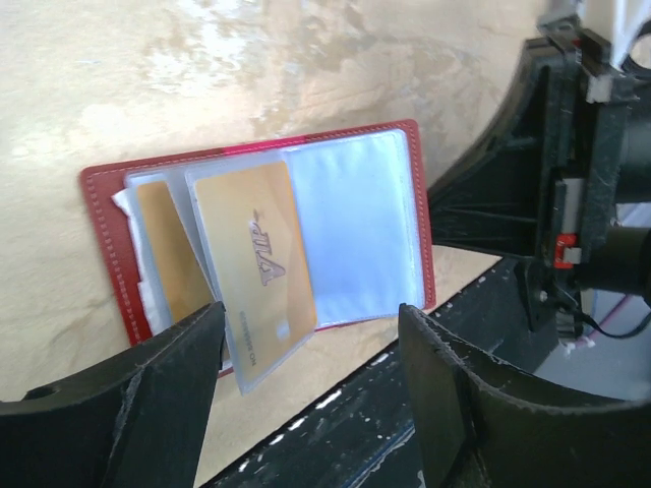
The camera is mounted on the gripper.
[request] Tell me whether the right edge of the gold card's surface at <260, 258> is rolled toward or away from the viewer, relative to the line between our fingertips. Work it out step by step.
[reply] Normal (right, down, forward): [0.85, -0.05, -0.52]
Line between the fingertips: [1.00, 0.00, 0.00]
Result: away from the viewer
